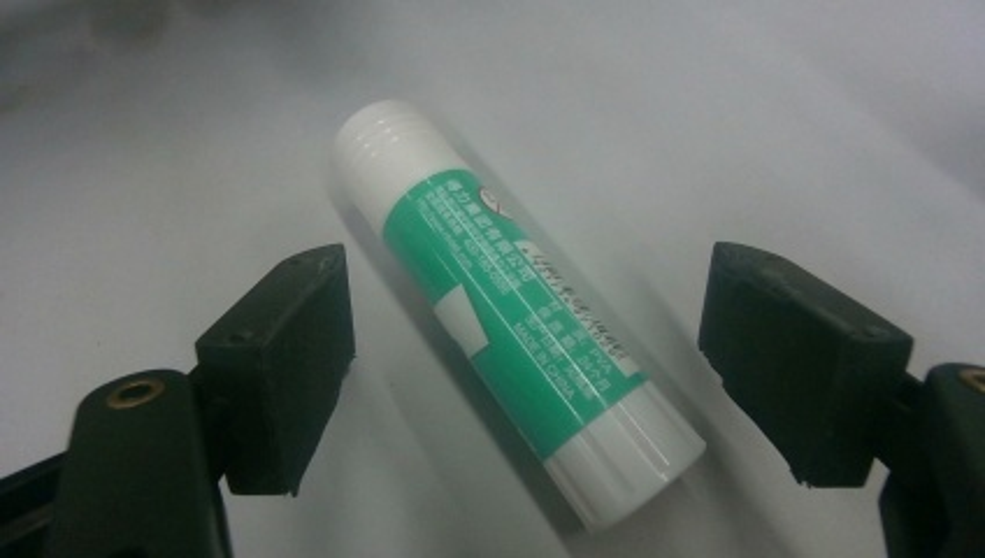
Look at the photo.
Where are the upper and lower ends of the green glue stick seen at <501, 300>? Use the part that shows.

<361, 110> and <648, 498>

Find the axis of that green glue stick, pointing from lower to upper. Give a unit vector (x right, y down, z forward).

[-0.56, -0.75, 0.36]

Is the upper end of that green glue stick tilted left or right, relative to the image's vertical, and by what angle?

36° left

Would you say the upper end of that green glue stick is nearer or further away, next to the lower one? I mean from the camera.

Further away

